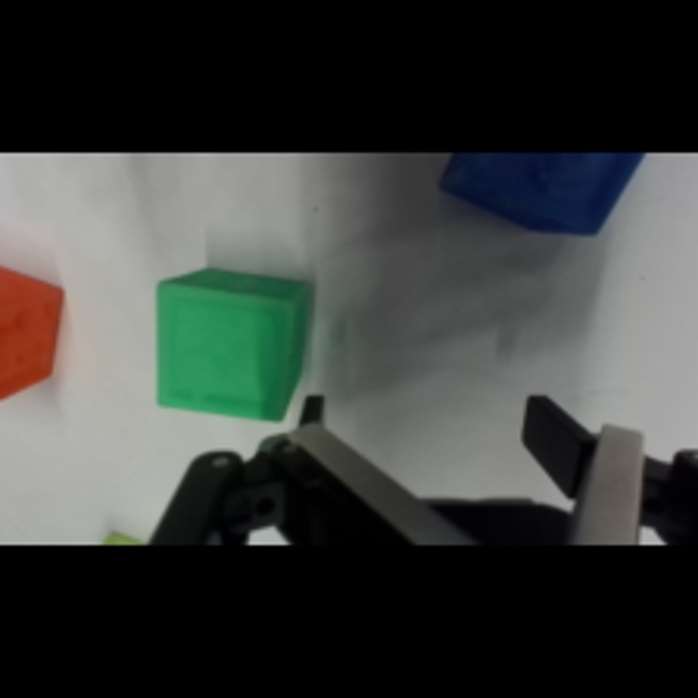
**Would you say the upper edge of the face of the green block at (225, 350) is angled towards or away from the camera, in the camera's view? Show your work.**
Normal (right, down, forward): [-0.02, 0.23, -0.97]
Result: Towards

